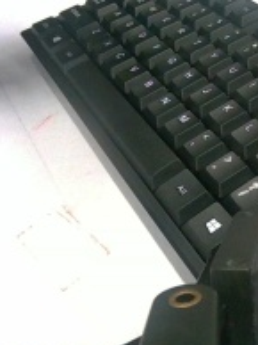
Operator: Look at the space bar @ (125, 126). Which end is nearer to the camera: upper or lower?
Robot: The lower end.
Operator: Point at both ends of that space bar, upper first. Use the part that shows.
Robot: (74, 66) and (169, 178)
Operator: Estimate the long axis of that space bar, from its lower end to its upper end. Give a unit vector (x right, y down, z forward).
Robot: (-0.37, -0.53, 0.77)
